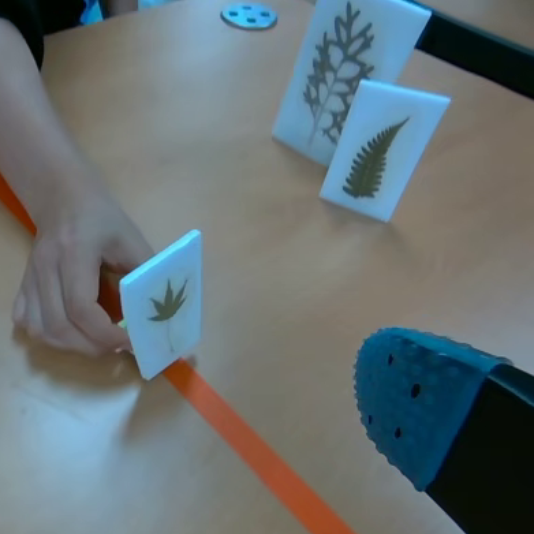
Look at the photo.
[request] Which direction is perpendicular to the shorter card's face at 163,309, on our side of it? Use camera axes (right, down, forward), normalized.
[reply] (0.76, 0.48, -0.44)
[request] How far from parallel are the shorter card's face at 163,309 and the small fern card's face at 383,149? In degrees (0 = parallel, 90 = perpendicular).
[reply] 67 deg.
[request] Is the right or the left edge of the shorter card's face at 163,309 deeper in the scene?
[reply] The right edge.
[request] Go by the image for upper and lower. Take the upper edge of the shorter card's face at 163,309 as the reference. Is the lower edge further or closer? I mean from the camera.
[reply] Further.
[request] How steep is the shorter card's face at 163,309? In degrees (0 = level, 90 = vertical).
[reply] 81 deg.
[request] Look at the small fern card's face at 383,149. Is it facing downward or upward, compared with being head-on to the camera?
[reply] Downward.
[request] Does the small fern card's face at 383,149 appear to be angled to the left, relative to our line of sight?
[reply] Yep.
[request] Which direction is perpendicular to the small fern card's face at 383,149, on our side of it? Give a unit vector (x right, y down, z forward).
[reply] (-0.30, 0.58, -0.75)
